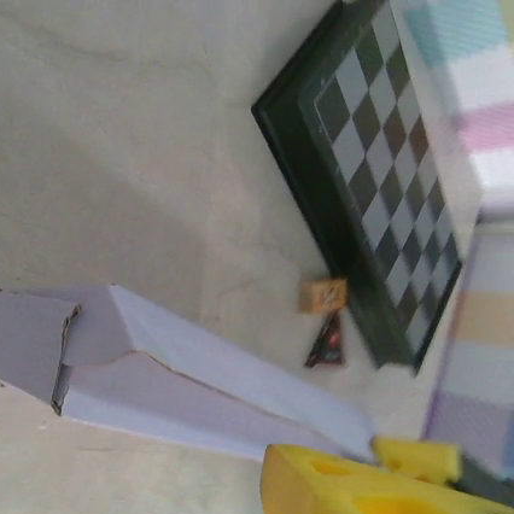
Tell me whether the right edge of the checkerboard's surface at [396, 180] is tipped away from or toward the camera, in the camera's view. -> Away
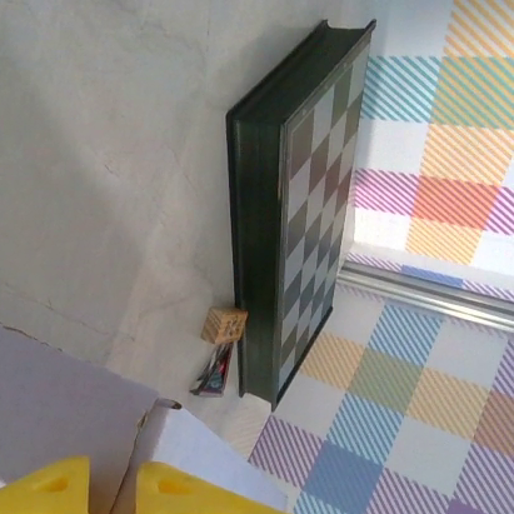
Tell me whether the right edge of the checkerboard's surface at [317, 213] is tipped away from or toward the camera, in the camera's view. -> Away
